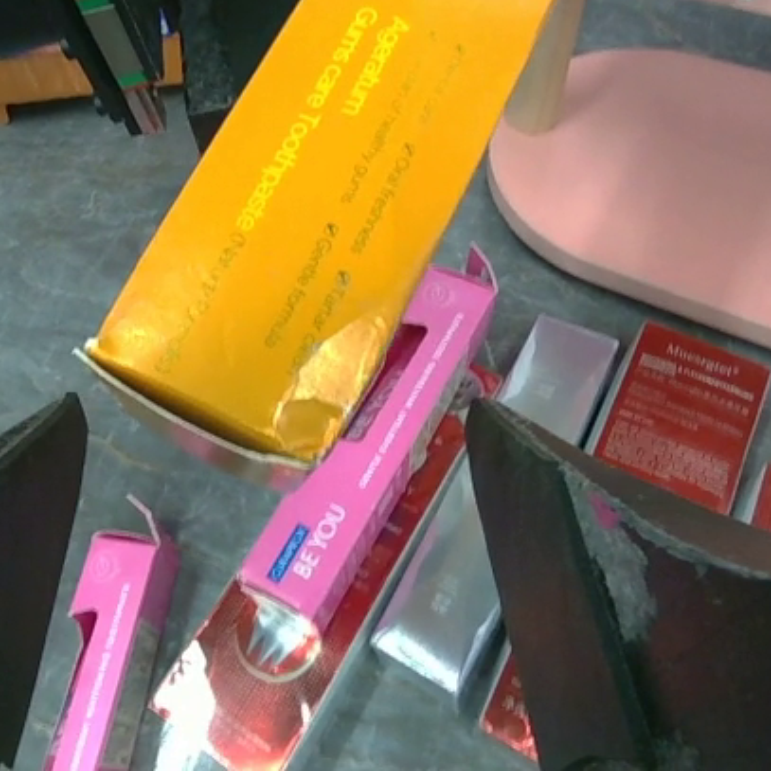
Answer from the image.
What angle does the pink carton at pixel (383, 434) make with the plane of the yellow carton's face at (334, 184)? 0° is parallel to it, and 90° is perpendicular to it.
9 degrees.
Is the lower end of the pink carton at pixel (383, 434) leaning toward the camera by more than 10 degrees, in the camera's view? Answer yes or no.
Yes.
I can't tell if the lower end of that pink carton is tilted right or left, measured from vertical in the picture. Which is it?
Left.
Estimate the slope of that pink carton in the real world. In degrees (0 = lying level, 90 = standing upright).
1 degree.
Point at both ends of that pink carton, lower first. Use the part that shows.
(273, 618) and (488, 255)
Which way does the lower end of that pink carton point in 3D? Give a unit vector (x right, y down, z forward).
(-0.47, 0.77, -0.42)
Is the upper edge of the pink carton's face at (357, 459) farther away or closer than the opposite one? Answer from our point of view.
Farther away.
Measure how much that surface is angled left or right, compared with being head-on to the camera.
3 degrees left.
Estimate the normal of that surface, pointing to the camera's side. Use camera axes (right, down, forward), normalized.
(-0.01, -0.48, -0.88)
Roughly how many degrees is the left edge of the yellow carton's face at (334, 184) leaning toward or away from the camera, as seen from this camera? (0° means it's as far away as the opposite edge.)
5 degrees toward.
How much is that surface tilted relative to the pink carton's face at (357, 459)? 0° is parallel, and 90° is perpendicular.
18 degrees.
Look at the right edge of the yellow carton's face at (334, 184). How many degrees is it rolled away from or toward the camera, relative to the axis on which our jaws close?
1 degree away.
